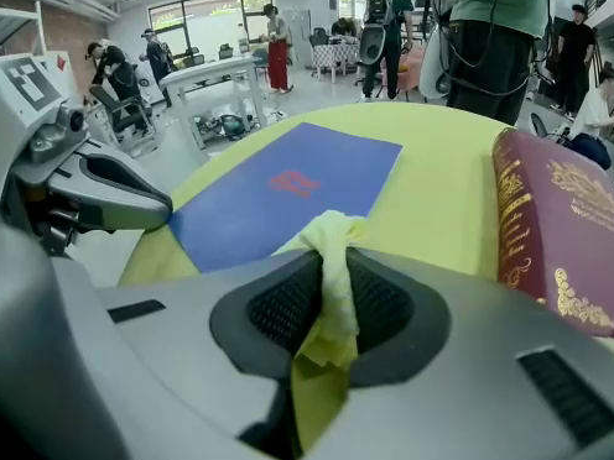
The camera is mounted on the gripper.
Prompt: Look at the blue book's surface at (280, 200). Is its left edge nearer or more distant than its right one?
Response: More distant.

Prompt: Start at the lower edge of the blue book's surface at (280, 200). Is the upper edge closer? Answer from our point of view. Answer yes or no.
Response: No.

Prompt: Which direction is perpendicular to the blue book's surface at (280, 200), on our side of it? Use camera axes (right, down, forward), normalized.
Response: x=-0.15, y=-0.51, z=-0.85

